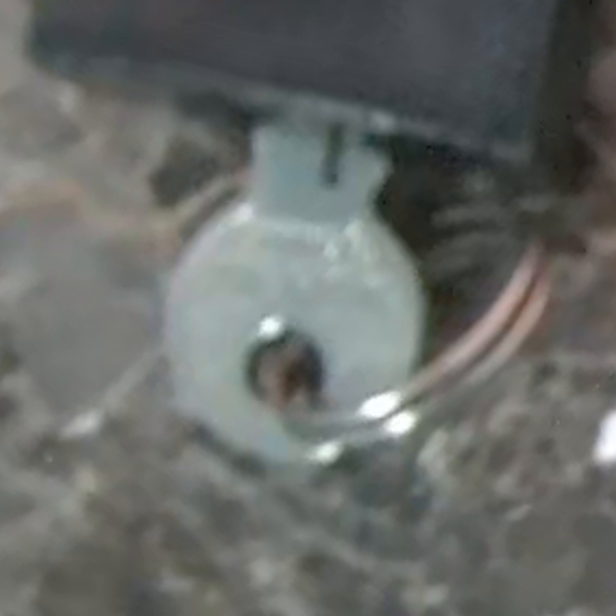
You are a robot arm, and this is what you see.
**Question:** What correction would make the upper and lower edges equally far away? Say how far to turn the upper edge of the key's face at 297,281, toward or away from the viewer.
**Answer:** Turn it toward the viewer by 7 deg.

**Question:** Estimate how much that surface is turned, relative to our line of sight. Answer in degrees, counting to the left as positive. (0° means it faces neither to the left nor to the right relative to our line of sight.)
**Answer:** 32

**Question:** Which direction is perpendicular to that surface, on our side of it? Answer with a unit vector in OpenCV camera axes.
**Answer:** x=-0.52, y=-0.09, z=-0.85

